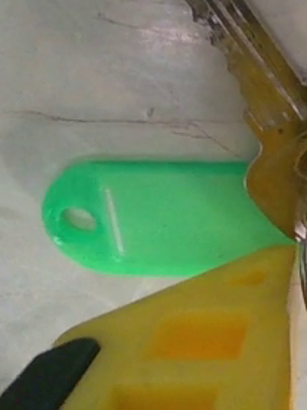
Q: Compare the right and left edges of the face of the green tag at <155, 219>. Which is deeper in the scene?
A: The left edge.
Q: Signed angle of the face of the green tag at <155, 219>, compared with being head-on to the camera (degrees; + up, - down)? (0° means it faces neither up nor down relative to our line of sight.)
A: -40
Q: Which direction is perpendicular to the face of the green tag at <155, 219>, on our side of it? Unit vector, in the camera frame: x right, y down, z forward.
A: [-0.31, 0.60, -0.74]
